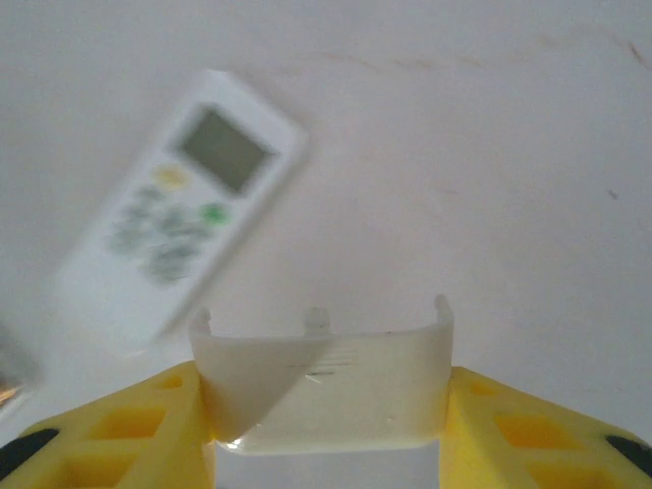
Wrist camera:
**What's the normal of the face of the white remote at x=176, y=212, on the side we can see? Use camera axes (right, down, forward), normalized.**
(-0.03, 0.08, -1.00)

